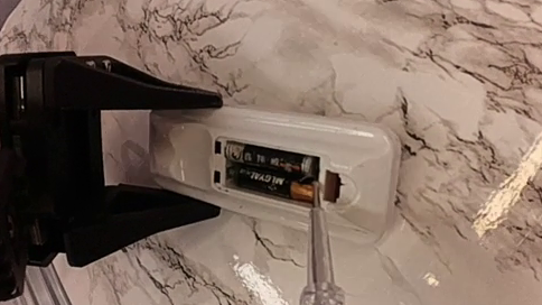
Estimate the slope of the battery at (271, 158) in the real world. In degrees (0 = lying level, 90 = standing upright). 0°
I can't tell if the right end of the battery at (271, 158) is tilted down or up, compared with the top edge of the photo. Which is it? down
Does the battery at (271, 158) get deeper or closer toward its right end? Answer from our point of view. closer
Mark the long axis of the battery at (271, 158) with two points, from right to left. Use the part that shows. (318, 167) and (223, 150)
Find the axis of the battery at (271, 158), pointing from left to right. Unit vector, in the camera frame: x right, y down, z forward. (0.86, 0.15, -0.49)
